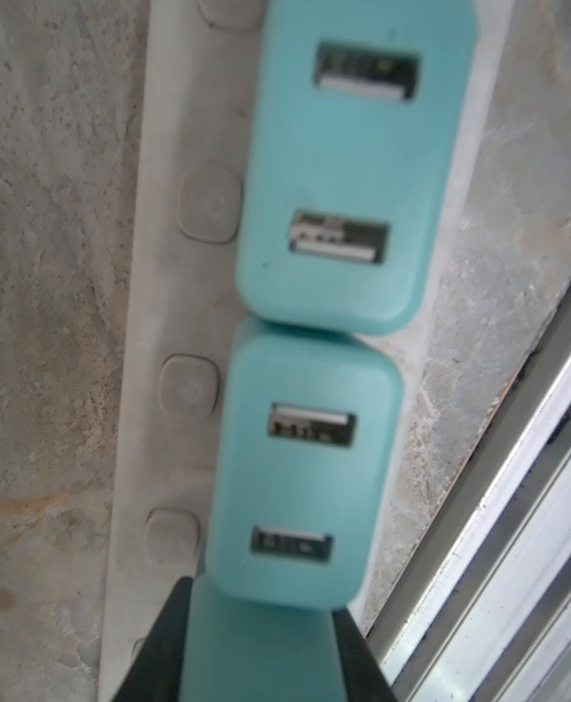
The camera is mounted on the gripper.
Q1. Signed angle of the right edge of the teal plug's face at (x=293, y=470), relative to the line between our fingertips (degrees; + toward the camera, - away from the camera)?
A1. 2

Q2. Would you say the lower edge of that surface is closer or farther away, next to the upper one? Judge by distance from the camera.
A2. Farther away

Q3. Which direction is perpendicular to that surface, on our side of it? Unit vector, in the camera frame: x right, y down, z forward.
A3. [0.07, 0.15, -0.99]

